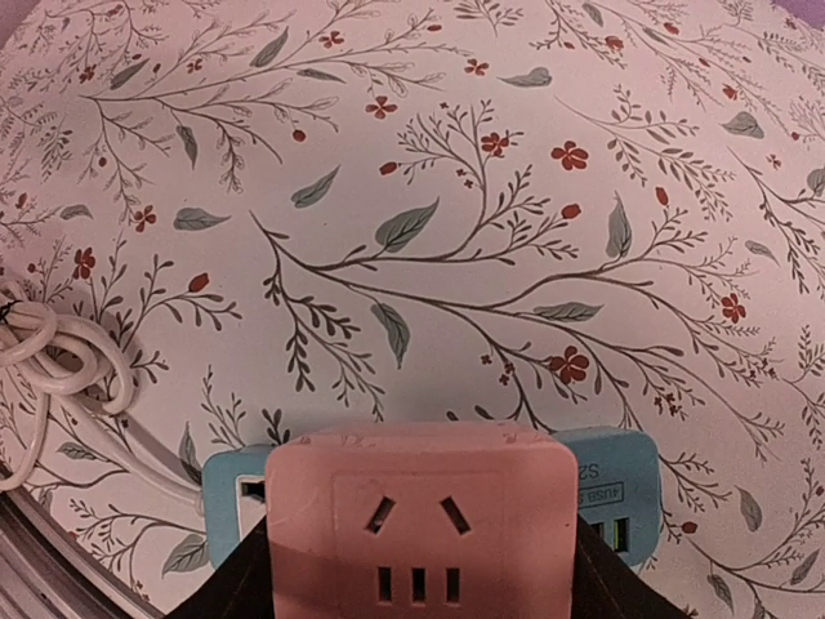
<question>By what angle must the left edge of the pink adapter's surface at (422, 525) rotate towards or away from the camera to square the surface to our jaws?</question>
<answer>turn it towards the camera by 5 deg</answer>
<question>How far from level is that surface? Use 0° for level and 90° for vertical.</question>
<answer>2 deg</answer>
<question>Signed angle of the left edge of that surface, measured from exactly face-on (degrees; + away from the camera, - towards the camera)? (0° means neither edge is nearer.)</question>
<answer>4</answer>
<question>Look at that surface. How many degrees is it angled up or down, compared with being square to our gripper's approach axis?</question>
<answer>up by 38 deg</answer>
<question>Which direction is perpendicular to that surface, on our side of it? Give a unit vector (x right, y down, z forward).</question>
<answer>[-0.09, -0.21, -0.97]</answer>
